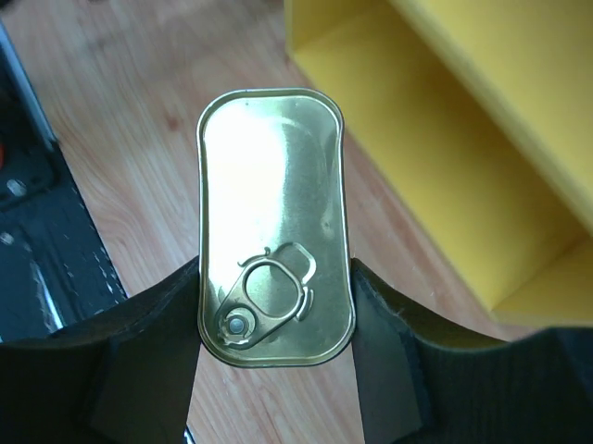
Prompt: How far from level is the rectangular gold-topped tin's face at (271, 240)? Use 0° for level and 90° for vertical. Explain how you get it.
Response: Normal (right, down, forward): [0.01, -0.20, -0.98]
Up: [-0.02, -0.18, -0.98]
Result: 2°.

